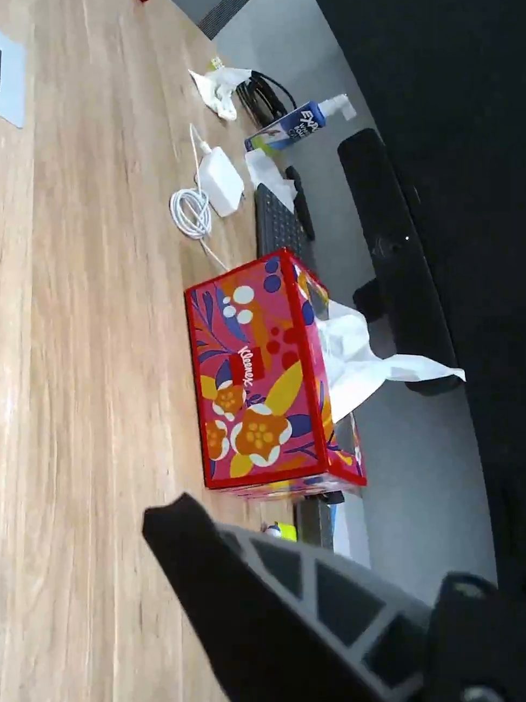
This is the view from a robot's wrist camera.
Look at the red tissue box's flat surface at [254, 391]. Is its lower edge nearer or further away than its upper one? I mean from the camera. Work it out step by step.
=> Normal (right, down, forward): [-0.41, -0.27, -0.87]
Result: nearer
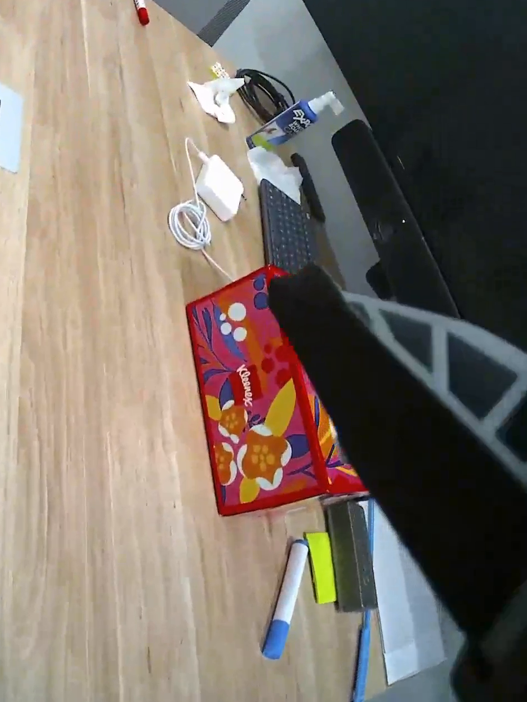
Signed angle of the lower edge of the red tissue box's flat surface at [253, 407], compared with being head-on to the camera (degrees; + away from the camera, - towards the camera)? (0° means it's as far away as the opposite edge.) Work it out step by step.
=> Normal (right, down, forward): [-0.52, -0.16, -0.84]
Result: -6
